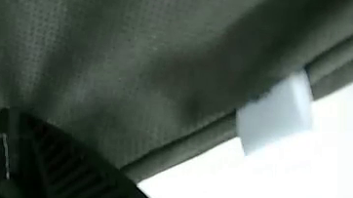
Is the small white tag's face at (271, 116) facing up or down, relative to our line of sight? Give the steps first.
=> Normal (right, down, forward): (-0.36, -0.21, -0.91)
Result: up
